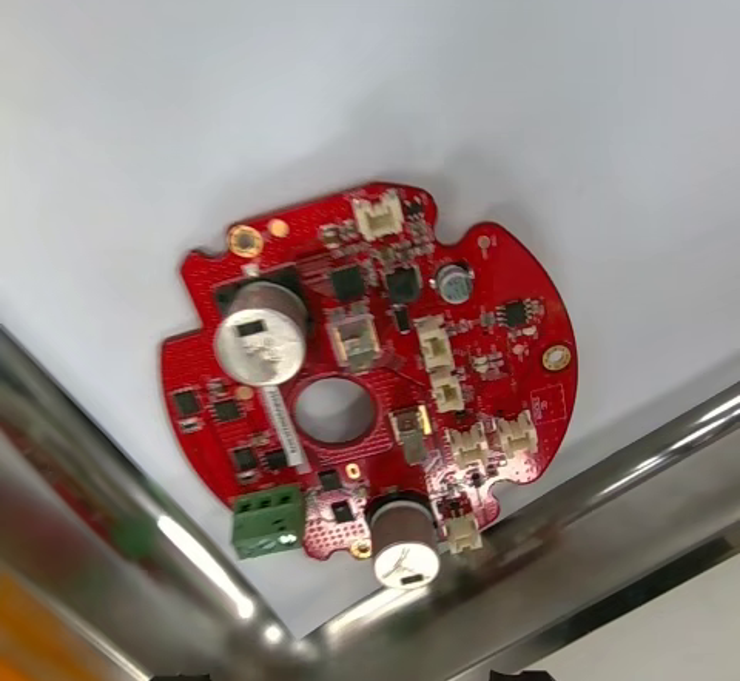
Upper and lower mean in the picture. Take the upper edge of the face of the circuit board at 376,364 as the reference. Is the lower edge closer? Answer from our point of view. Nope
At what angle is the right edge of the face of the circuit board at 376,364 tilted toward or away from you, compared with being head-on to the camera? Away from me by 3 degrees
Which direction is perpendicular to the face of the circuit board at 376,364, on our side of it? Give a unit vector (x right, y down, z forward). (0.03, 0.42, -0.91)
